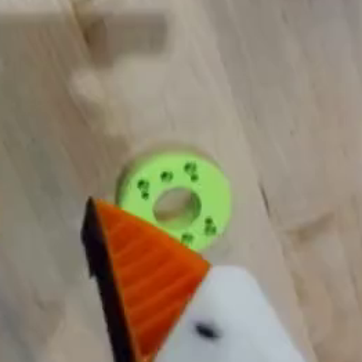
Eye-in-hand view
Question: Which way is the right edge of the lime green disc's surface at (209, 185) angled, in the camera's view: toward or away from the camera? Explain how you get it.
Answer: Normal (right, down, forward): x=0.32, y=0.26, z=-0.91
Result: away from the camera

